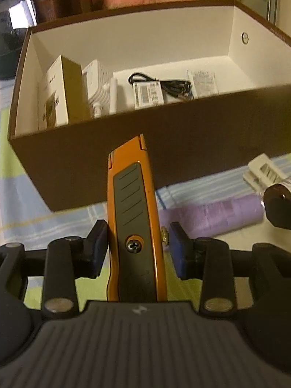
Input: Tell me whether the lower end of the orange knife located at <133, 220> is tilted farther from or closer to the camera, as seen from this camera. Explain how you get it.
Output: Ends: lower <141, 303>; upper <126, 136>
Axis, upper to lower (right, down, forward): [0.11, 0.89, -0.45]
Result: closer
